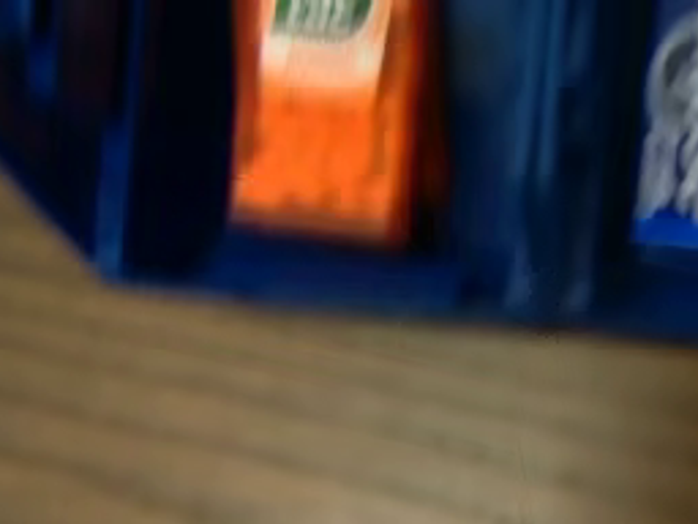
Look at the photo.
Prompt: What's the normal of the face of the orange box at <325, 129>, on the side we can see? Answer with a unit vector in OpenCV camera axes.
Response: (-0.35, 0.00, -0.93)

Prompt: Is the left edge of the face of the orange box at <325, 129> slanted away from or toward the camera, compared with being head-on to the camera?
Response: Away from the camera

